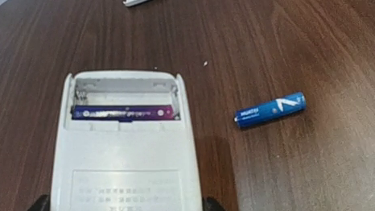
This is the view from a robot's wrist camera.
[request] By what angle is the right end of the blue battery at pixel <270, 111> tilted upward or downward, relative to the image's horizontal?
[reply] upward by 17 degrees
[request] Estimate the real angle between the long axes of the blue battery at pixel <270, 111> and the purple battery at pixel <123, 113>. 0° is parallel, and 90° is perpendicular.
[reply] 33 degrees
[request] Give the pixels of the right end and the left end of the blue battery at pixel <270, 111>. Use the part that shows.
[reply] <305, 100> and <235, 121>
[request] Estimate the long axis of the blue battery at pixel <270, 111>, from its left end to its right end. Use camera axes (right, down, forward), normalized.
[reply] [0.94, -0.26, -0.23]
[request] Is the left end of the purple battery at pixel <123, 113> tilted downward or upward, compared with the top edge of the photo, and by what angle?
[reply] upward by 1 degree
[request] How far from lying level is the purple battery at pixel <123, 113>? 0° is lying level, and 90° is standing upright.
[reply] 32 degrees
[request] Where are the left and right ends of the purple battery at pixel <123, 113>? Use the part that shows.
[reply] <72, 112> and <174, 113>
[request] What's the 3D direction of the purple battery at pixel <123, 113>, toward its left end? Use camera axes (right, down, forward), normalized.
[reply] [-0.96, 0.00, -0.26]
